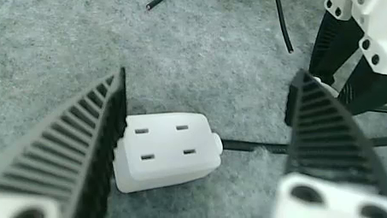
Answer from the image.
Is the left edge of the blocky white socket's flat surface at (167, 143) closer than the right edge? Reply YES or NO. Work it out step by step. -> Normal (right, down, forward): [0.43, -0.43, -0.79]
Result: YES
